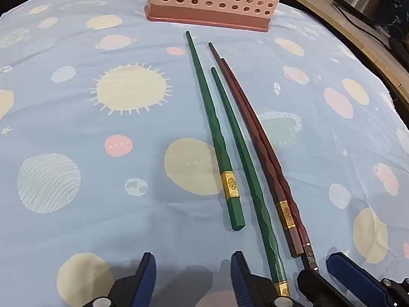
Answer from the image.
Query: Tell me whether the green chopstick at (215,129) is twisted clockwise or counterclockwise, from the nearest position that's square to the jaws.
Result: Counterclockwise.
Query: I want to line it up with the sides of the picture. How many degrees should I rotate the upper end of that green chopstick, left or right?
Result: Turn it right by 15 degrees.
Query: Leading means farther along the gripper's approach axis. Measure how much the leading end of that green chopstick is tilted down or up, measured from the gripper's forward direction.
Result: Up by 50 degrees.
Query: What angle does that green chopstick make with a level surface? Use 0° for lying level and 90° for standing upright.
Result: 1 degree.
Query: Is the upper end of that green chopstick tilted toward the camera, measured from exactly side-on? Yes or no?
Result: No.
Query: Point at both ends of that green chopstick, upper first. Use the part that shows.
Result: (186,31) and (240,229)
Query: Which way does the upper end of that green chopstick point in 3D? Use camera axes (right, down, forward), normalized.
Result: (-0.17, -0.82, 0.55)
